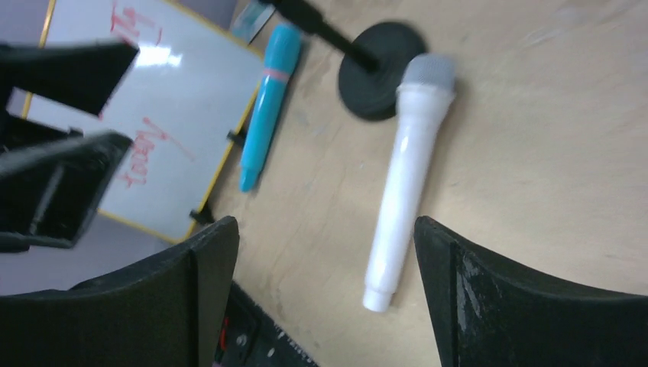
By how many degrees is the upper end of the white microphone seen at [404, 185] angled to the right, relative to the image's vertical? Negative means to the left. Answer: 13
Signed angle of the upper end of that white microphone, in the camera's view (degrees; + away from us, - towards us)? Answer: -2
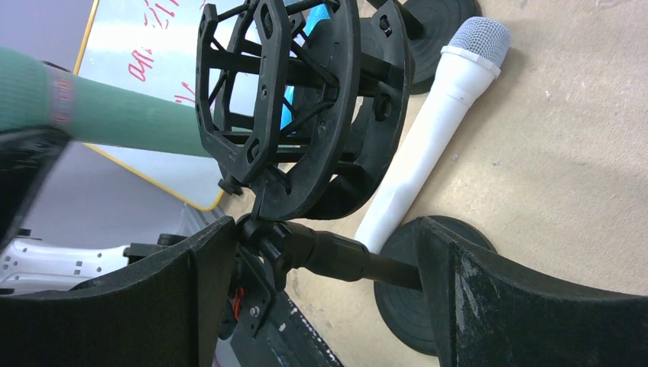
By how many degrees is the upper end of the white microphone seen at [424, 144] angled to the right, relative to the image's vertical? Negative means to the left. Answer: 29
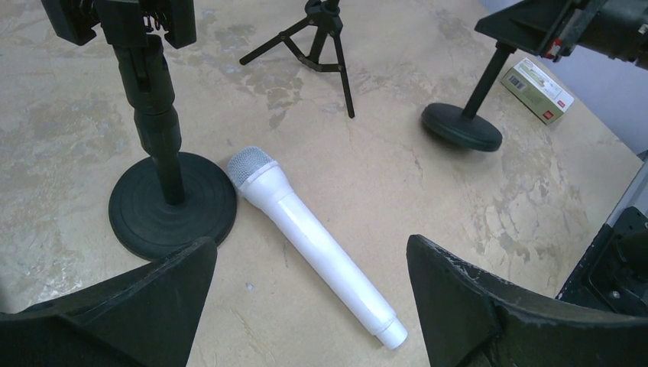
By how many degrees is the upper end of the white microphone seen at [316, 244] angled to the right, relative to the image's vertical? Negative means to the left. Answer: -40
